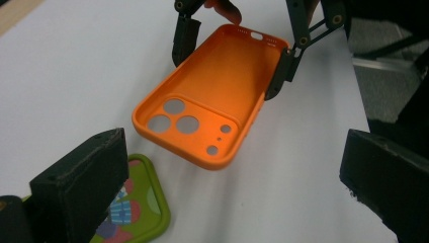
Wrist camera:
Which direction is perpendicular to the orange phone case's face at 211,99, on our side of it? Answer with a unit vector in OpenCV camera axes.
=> x=0.08, y=-0.58, z=-0.81
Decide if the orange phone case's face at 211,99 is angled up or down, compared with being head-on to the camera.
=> Up.
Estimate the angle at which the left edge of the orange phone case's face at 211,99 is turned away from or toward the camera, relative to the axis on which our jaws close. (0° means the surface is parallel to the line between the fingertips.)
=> 4 deg toward.
